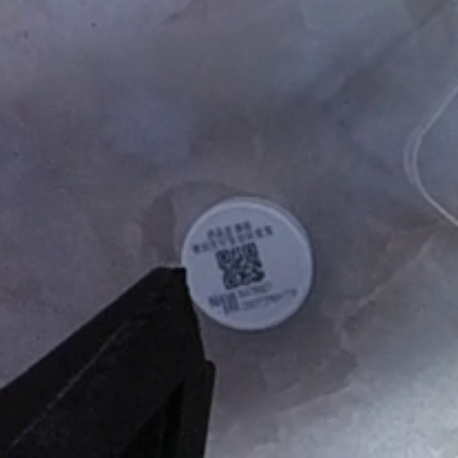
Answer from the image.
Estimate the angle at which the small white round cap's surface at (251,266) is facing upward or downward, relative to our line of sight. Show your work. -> Normal (right, down, forward): (-0.09, 0.10, -0.99)
Result: 9 deg down
